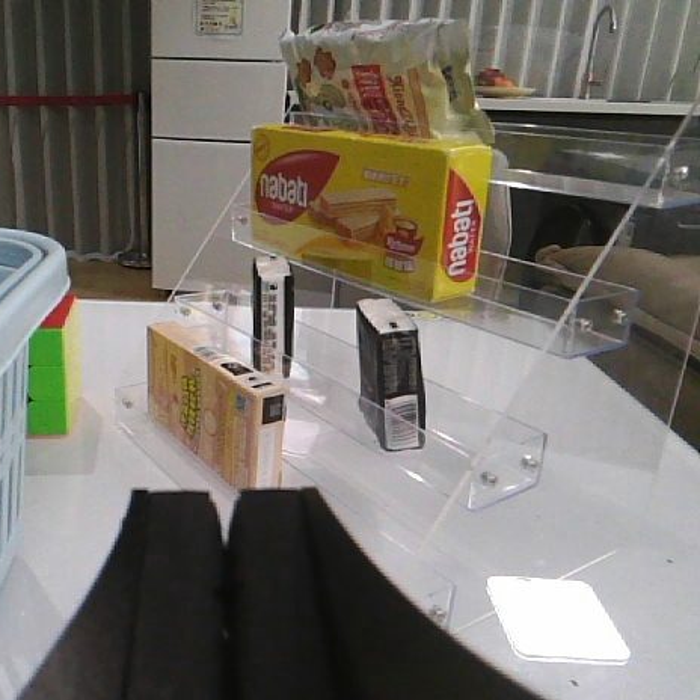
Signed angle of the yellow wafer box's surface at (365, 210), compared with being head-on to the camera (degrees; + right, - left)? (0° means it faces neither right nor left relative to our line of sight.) -48
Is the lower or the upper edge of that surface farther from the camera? Lower
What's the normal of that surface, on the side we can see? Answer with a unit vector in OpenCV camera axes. (-0.75, 0.22, -0.63)
